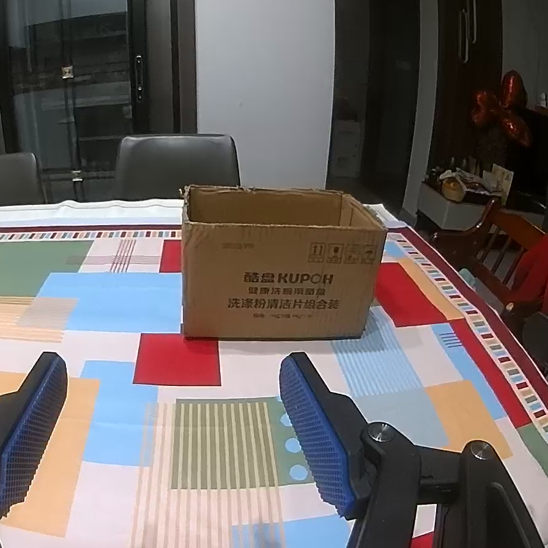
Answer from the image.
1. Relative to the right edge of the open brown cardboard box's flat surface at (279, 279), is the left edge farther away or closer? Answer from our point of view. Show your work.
Normal (right, down, forward): [0.15, 0.49, -0.86]
Result: Closer
